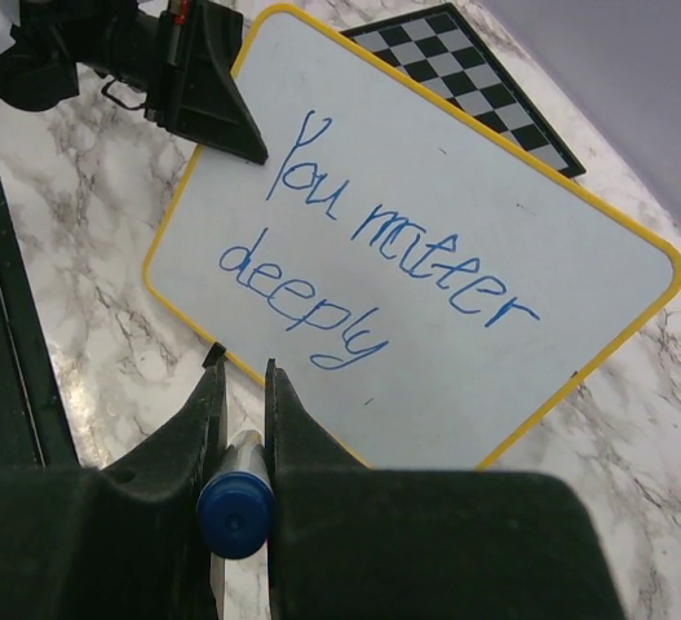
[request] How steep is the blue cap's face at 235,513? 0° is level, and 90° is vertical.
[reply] 34°.
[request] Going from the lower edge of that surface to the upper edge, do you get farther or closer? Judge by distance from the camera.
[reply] Closer.
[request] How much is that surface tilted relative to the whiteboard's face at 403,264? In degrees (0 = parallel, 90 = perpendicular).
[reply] 18°.
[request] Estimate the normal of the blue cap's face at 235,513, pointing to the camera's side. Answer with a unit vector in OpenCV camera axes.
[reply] x=0.01, y=0.16, z=-0.99
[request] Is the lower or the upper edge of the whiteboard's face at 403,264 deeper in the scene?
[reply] The lower edge.
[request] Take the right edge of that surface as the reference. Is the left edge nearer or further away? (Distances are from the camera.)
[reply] Further away.
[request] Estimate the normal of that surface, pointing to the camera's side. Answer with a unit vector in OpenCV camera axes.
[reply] x=-0.30, y=0.22, z=-0.93
